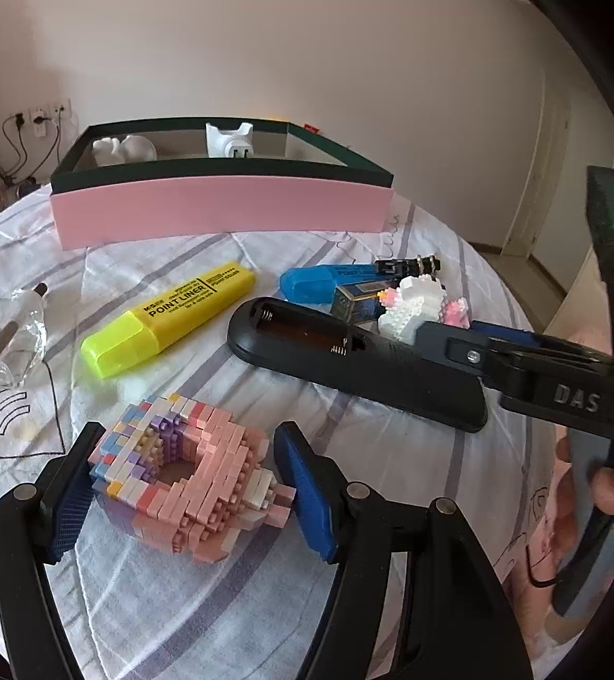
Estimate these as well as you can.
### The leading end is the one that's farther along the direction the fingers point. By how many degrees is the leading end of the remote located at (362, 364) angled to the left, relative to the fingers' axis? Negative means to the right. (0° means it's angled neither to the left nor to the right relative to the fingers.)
66

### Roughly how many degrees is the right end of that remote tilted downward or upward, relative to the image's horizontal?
22 degrees down

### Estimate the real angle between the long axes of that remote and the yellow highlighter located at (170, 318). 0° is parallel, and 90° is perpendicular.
69 degrees

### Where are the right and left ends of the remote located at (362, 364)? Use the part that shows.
(487, 417) and (231, 315)

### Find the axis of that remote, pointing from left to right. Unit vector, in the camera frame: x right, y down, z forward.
(0.94, 0.34, 0.02)

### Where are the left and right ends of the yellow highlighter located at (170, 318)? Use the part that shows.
(87, 366) and (253, 271)

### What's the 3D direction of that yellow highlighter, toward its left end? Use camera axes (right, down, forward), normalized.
(-0.53, 0.47, -0.70)

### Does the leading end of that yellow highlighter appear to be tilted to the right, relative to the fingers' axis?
yes

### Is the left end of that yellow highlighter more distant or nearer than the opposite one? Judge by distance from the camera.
nearer

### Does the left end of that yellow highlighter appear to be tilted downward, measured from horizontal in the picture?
yes

